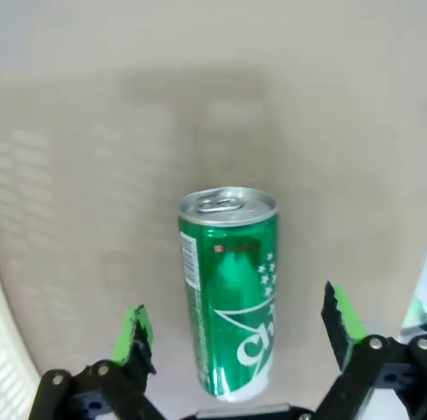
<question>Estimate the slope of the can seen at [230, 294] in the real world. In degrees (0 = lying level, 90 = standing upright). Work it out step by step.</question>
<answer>Ends: upper [229, 187]; lower [231, 401]
Axis, lower to upper (right, down, forward): (-0.03, -0.95, -0.31)
Up: (0.05, 0.34, -0.94)
Result: 2°</answer>
